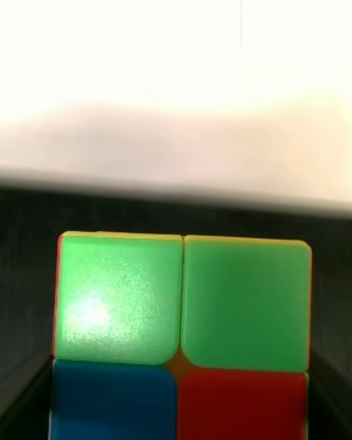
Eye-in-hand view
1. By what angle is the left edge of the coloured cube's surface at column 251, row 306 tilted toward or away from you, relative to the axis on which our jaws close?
1 deg away from me.
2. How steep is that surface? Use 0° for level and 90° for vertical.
18 deg.
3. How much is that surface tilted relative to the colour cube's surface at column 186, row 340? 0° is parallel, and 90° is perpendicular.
1 deg.
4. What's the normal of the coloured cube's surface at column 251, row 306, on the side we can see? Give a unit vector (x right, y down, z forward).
(-0.03, -0.13, -0.99)
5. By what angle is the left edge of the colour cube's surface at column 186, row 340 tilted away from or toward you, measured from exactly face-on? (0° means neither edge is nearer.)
1 deg away from me.
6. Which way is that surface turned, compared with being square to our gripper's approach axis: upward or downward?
Upward.
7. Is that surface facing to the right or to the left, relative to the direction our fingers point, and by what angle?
2 deg to the left.
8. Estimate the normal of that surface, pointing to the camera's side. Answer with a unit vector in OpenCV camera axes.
(-0.05, -0.12, -0.99)
